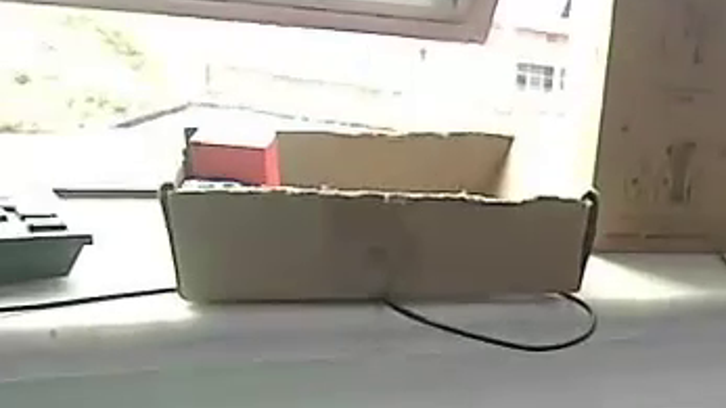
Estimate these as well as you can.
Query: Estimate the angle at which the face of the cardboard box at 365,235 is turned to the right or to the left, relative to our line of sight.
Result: 7 degrees to the right
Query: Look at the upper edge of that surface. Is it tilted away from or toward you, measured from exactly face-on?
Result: toward me
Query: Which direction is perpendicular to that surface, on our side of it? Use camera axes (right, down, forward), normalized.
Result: [0.12, 0.36, -0.93]
